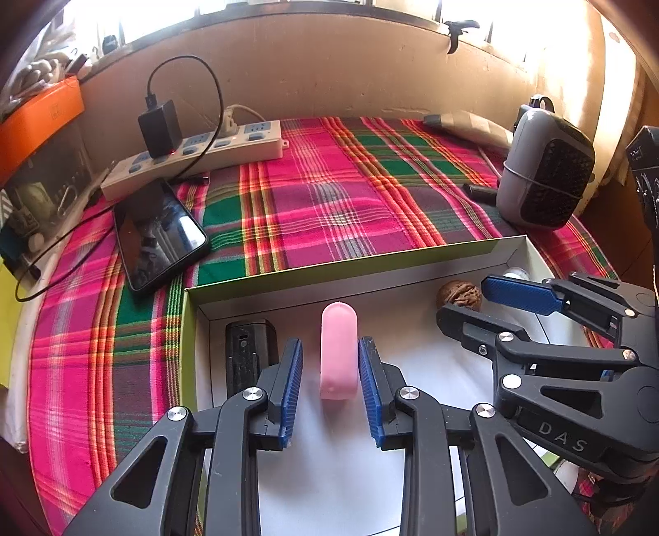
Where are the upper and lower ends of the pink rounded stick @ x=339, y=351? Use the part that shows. x=339, y=302 and x=339, y=399
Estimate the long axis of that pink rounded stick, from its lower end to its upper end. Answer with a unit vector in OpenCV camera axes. [0.01, -0.87, 0.49]
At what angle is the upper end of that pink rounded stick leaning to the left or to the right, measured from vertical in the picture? 0 deg
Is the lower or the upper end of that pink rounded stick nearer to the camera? The lower end
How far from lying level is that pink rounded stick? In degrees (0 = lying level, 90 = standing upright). 9 deg
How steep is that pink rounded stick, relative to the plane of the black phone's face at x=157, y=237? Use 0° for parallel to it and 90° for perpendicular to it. 7 deg
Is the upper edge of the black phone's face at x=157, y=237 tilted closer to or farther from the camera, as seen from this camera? Farther from the camera
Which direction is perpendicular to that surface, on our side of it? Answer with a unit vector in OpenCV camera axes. [0.04, -0.60, -0.80]
